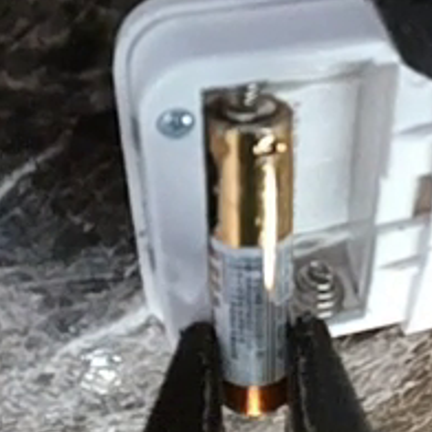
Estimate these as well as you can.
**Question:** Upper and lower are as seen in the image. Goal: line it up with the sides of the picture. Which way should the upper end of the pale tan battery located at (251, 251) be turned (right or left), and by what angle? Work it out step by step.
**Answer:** Ends: upper (247, 87); lower (256, 415)
Result: turn it 2 deg right

